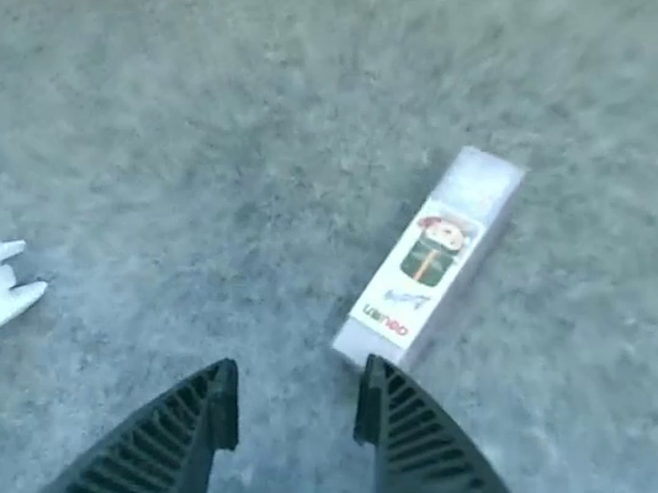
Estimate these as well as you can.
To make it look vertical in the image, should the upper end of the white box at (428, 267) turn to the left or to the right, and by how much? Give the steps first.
Ends: upper (501, 158); lower (360, 368)
Result: Turn it left by 34°
